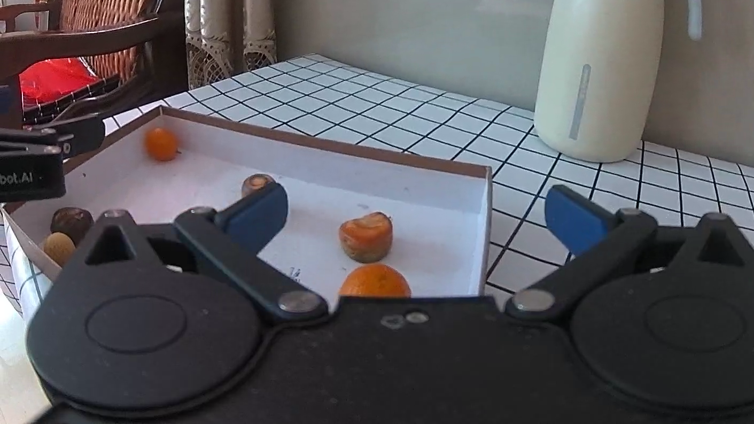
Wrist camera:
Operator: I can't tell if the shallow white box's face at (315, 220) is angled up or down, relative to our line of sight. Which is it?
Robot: Up
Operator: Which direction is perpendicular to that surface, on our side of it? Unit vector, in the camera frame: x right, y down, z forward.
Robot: (0.01, -0.77, -0.64)
